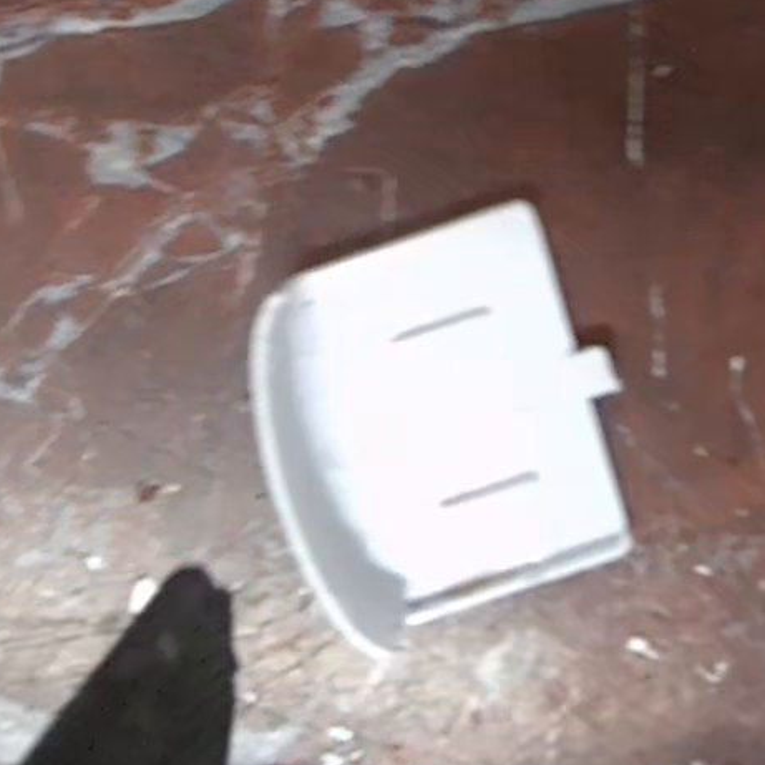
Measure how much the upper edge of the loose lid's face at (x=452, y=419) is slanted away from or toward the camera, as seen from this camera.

Toward by 23°

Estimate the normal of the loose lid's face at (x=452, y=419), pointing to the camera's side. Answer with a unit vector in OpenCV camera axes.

(-0.10, 0.36, -0.93)

